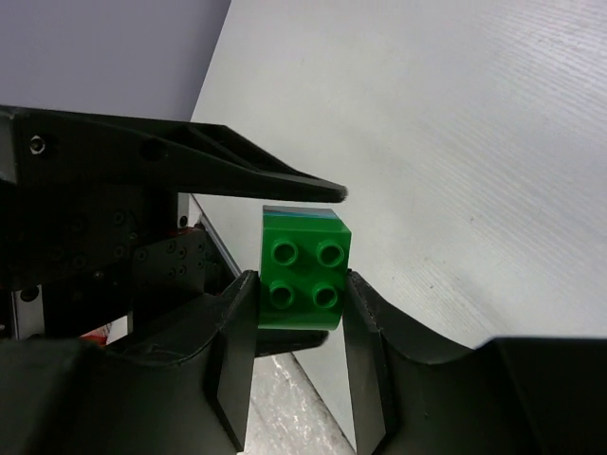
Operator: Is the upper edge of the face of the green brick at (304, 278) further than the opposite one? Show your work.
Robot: Normal (right, down, forward): x=0.05, y=0.11, z=-0.99
Result: Nope.
